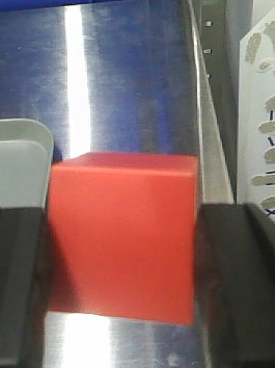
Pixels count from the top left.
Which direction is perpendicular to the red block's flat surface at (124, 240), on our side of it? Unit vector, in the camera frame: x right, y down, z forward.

x=-0.13, y=0.24, z=-0.96

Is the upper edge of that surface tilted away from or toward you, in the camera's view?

toward me

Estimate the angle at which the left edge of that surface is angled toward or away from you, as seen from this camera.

away from me by 9 degrees

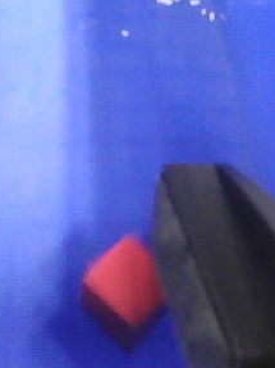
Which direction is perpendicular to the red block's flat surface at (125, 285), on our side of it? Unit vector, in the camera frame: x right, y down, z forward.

x=0.10, y=-0.64, z=-0.76

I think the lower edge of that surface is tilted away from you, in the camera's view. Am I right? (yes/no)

no

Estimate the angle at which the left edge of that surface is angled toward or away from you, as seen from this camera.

toward me by 7 degrees

